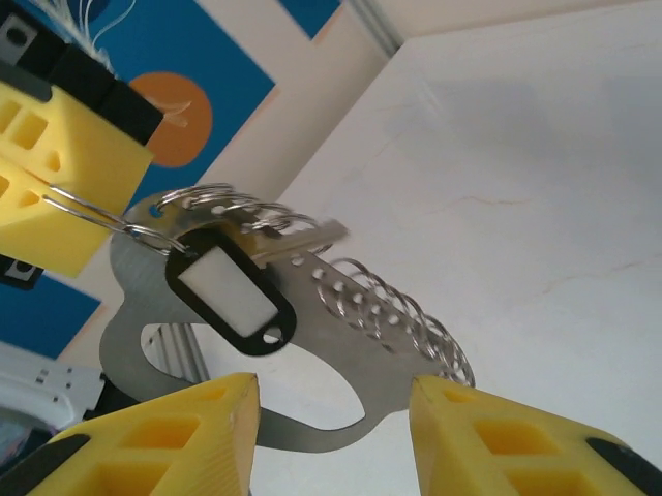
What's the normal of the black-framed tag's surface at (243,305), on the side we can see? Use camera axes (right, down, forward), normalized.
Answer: (0.34, 0.16, -0.93)
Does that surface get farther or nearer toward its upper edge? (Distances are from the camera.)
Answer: nearer
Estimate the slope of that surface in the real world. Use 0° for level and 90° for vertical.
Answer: 78 degrees
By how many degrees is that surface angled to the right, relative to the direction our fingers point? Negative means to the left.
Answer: 21
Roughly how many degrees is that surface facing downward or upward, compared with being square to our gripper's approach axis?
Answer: up by 17 degrees
